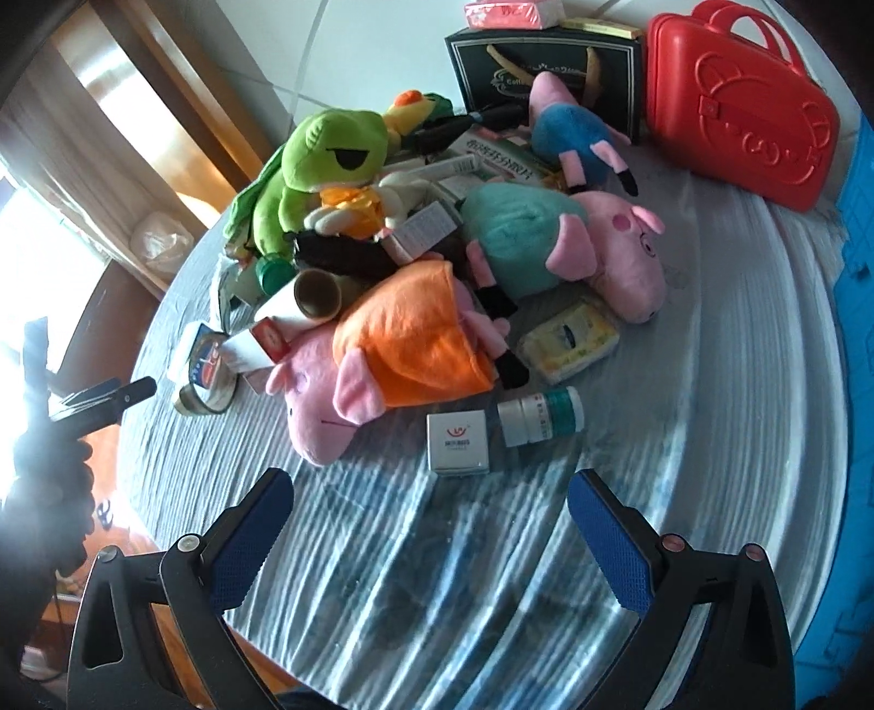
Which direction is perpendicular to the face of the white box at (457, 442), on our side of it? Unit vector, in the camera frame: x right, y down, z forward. x=-0.24, y=-0.37, z=-0.90
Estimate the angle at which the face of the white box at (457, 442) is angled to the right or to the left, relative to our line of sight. 10° left
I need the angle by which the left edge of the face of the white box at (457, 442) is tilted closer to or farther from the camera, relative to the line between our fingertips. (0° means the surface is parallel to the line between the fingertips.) 15° farther
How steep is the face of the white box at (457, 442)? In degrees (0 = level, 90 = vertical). 5°
